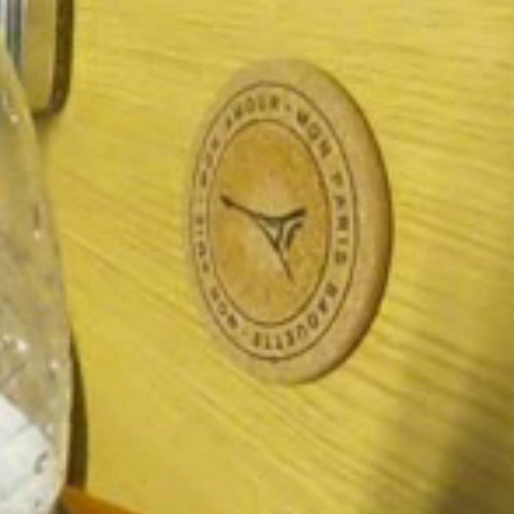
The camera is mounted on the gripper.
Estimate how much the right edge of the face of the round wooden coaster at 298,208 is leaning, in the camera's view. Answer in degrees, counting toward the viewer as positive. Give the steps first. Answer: Normal (right, down, forward): x=-0.82, y=-0.02, z=-0.58
Result: 53
